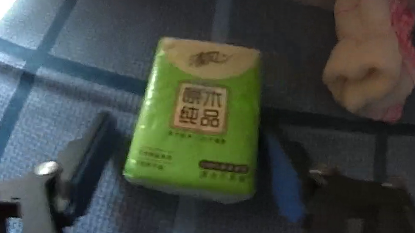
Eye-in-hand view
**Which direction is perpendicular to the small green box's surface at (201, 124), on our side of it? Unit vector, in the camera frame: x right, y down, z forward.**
(0.07, -0.33, -0.94)

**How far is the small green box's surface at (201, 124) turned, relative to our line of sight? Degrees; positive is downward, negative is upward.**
-18

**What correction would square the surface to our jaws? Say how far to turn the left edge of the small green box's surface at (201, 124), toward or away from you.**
Turn it toward me by 1 degree

